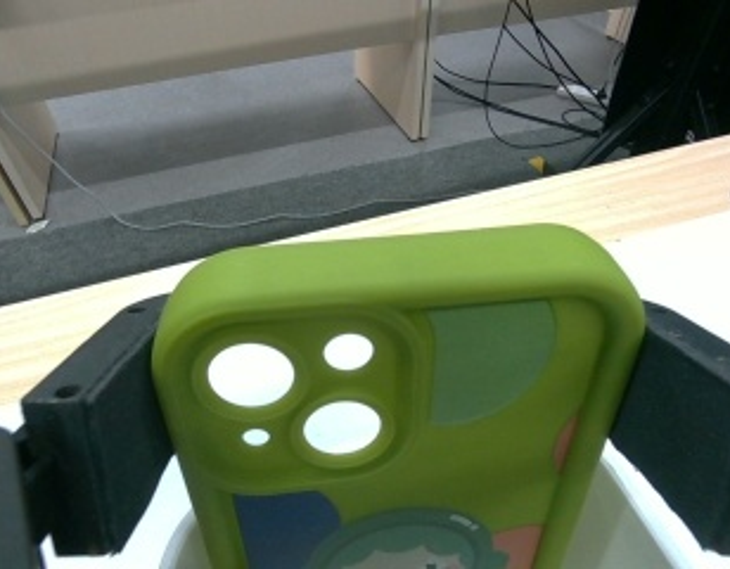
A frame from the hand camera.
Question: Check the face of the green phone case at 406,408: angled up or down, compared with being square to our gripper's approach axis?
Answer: Down

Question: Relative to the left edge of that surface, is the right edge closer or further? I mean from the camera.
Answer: Further

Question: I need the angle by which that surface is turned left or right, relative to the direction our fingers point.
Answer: Right by 4 degrees

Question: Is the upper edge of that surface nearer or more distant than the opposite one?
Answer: Nearer

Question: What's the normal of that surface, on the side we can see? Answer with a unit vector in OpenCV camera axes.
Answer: x=0.11, y=0.43, z=-0.90

